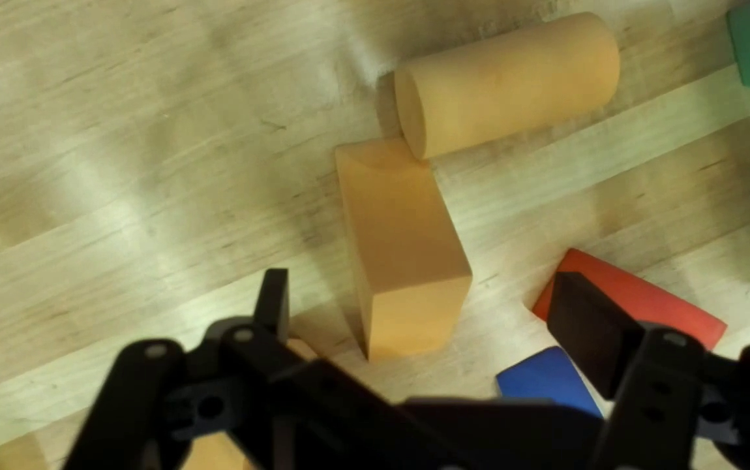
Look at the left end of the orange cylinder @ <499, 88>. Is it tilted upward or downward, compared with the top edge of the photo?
Downward.
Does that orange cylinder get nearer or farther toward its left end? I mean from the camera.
Nearer.
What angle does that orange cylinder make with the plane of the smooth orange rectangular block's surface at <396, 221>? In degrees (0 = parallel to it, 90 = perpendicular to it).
6°.
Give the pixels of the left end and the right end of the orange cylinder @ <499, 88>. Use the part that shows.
<400, 122> and <618, 48>
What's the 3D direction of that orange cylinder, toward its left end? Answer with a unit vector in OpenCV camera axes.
(-0.94, 0.33, -0.12)
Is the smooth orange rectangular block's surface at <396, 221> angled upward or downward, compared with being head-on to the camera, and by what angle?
32° upward.
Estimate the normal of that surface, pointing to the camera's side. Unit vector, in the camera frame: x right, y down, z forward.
(0.05, -0.50, -0.87)
